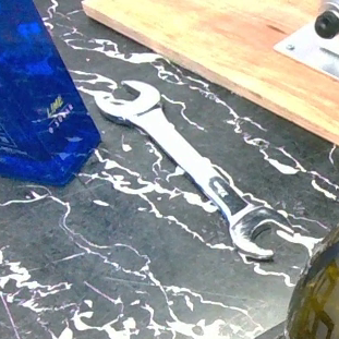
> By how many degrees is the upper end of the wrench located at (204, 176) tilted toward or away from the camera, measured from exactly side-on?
43° away from the camera
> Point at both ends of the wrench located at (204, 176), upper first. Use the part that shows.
(117, 84) and (277, 253)
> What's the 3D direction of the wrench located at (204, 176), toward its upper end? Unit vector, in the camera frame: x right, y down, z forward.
x=-0.45, y=-0.56, z=0.69
